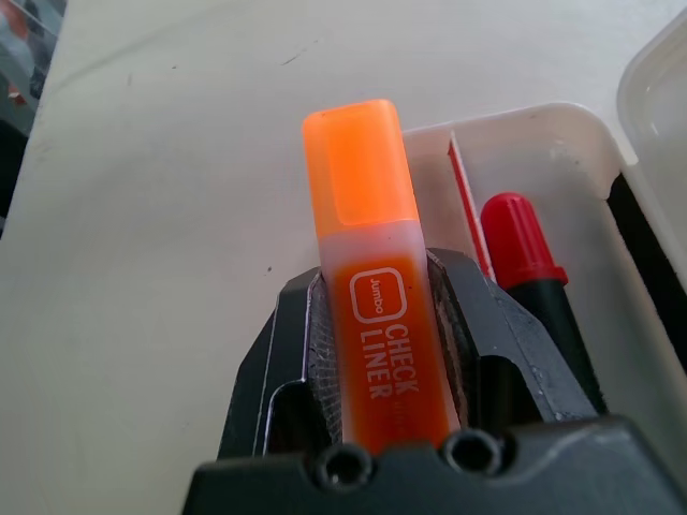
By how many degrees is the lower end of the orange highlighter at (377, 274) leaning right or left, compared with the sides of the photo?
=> 7 deg right
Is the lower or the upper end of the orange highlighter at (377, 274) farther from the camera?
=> upper
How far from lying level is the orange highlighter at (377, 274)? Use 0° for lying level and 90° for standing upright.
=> 13 deg
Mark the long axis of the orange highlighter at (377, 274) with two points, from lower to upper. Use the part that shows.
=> (400, 450) and (355, 103)
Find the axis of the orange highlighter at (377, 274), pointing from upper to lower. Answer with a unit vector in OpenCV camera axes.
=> [0.11, 0.97, -0.23]
